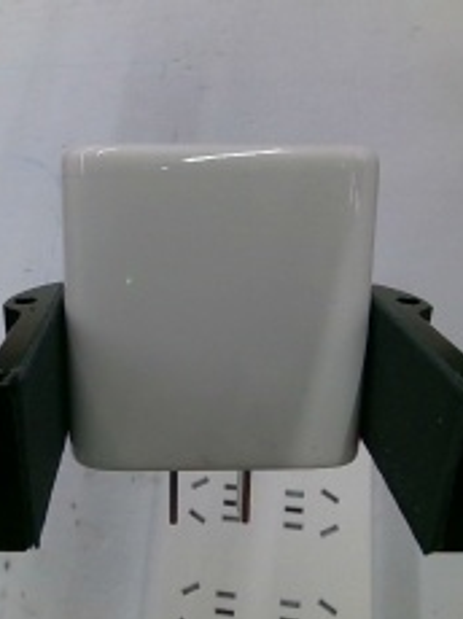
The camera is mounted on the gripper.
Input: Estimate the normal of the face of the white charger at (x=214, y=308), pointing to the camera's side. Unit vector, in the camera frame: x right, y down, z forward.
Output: [0.13, 0.16, -0.98]
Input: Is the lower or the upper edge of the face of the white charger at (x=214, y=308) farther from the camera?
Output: the lower edge
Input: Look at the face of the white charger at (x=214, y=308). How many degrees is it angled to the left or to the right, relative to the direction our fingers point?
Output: 0 deg
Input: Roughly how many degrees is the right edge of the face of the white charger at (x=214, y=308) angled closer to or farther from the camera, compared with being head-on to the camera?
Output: farther from the camera by 6 deg
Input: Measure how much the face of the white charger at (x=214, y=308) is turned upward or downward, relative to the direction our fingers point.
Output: upward by 7 deg
